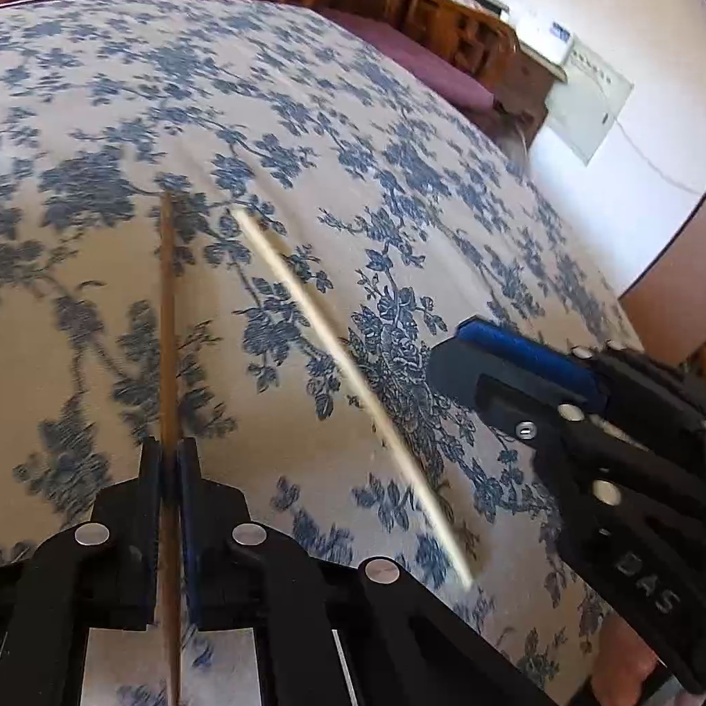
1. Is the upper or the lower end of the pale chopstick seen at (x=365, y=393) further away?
The upper end.
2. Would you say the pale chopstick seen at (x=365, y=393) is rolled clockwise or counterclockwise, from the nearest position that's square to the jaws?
Counterclockwise.
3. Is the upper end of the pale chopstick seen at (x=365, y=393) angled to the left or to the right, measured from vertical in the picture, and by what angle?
To the left by 32 deg.
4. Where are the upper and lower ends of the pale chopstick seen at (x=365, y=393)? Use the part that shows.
(x=234, y=208) and (x=470, y=588)
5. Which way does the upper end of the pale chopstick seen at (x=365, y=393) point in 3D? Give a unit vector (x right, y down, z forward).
[-0.56, -0.80, 0.21]
